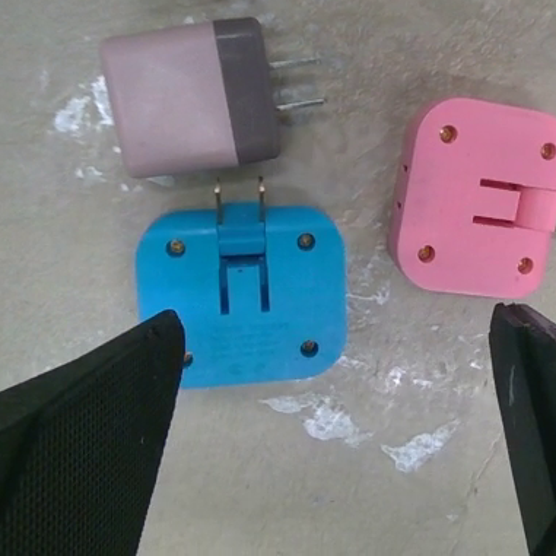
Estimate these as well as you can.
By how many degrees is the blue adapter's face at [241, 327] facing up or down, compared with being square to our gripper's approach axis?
Up by 39 degrees
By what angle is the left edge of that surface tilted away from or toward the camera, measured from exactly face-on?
0 degrees
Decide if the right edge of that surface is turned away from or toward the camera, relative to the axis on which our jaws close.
Away from the camera
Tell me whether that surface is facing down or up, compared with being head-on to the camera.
Down
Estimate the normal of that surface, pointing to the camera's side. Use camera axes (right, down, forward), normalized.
(0.06, 0.26, -0.96)
